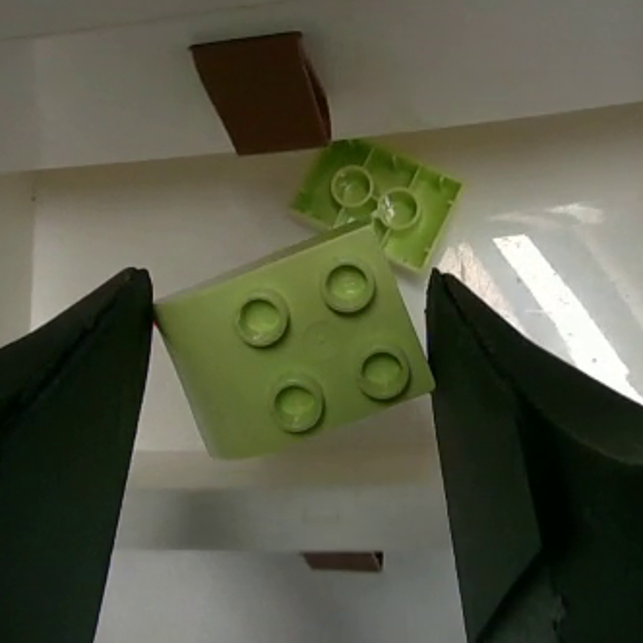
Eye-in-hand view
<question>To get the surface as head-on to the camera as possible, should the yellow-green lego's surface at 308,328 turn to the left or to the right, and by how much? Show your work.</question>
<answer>Normal (right, down, forward): x=-0.02, y=0.05, z=-1.00
Result: Turn it 2° right.</answer>
